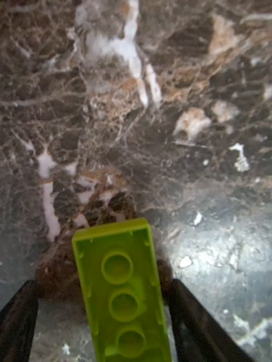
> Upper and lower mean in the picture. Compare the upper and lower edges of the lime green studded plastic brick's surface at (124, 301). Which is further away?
lower
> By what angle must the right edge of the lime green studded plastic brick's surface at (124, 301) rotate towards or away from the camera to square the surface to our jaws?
0 deg
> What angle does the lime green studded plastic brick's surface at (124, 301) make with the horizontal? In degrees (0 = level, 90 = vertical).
2 deg
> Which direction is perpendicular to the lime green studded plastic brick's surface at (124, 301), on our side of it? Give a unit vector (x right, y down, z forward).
x=0.18, y=0.14, z=-0.97
